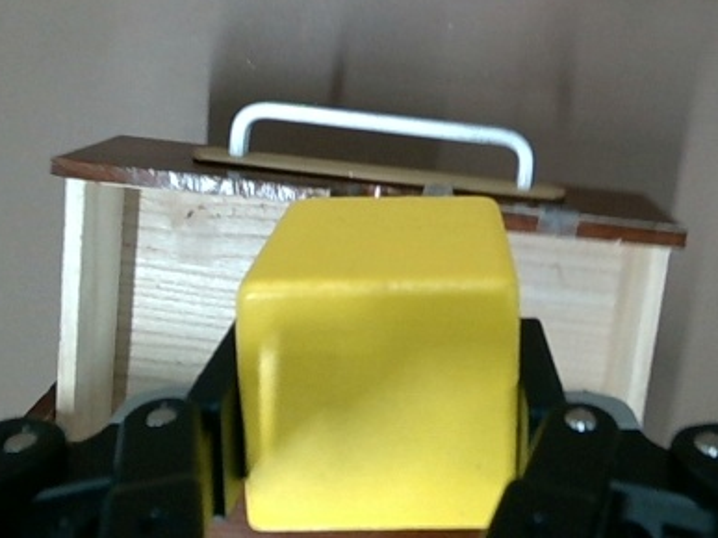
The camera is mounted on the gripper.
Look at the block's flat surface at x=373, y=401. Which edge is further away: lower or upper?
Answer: Lower.
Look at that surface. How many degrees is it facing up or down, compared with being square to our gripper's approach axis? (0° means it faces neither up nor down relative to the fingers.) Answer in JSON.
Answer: {"direction": "none", "degrees": 0}
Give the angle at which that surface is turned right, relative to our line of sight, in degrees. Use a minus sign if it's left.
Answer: -3
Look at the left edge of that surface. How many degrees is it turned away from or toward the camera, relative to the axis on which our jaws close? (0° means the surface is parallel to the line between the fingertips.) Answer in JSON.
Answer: {"direction": "toward", "degrees": 2}
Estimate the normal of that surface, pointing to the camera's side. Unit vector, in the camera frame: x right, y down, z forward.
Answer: (-0.07, 0.35, -0.93)
